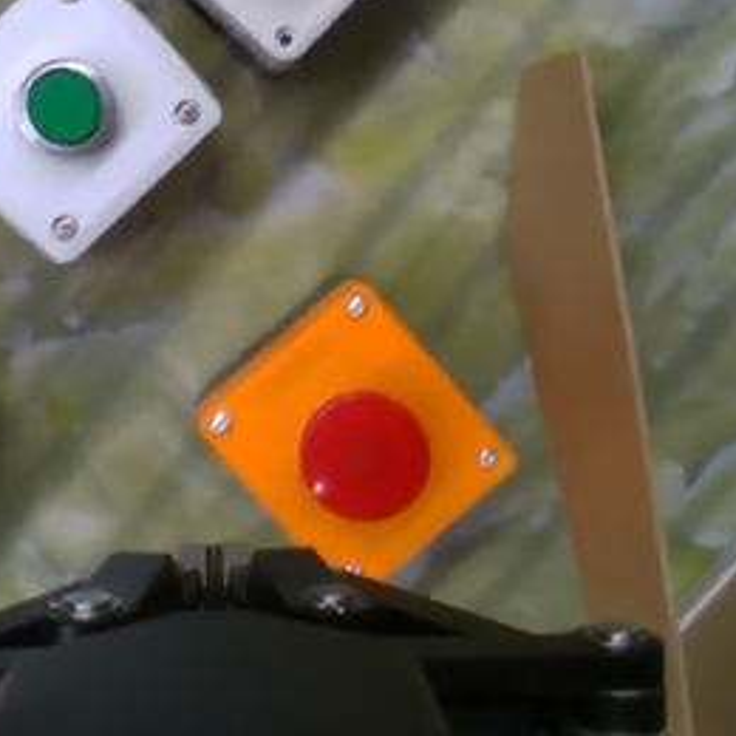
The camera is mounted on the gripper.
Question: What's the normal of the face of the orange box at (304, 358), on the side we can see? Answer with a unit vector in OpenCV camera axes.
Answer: x=0.12, y=0.09, z=-0.99

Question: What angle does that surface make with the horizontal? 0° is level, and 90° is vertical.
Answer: 3 deg

